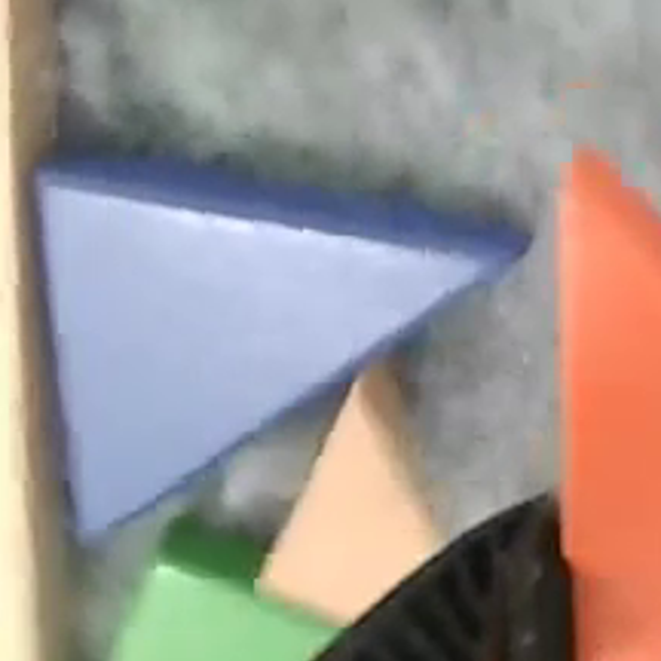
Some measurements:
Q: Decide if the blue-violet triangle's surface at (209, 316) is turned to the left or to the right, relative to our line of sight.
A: Left
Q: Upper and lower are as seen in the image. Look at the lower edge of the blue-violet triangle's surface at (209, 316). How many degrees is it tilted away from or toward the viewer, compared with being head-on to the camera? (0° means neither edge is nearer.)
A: Away by 30°
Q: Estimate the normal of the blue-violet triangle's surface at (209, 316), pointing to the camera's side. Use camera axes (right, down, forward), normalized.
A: (-0.30, 0.47, -0.83)
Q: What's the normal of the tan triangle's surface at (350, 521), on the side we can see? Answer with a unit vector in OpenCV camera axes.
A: (-0.28, 0.51, -0.81)
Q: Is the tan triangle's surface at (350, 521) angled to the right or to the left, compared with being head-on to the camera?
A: Left
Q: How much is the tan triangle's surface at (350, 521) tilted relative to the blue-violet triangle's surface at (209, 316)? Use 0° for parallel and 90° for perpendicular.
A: 3°
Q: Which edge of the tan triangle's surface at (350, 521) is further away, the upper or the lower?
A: Lower
